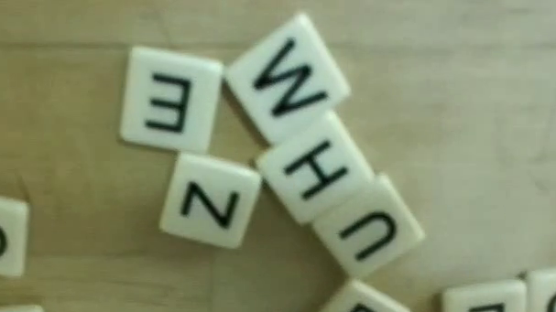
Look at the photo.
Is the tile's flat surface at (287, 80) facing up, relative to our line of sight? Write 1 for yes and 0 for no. 0
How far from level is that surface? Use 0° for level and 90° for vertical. 1°
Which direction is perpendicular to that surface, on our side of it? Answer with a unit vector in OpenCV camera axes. x=0.09, y=0.32, z=-0.94
